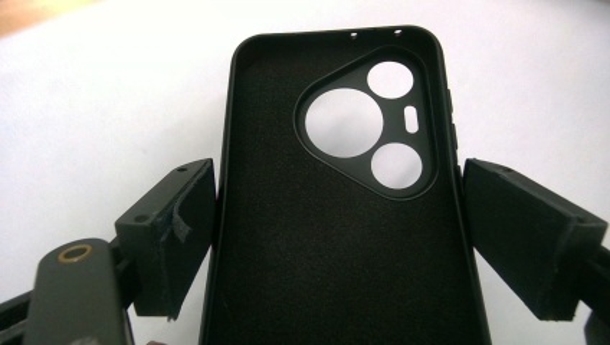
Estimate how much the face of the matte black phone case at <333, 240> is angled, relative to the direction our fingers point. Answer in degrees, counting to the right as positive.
-6
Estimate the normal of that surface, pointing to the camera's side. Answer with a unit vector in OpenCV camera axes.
x=-0.09, y=-0.33, z=-0.94
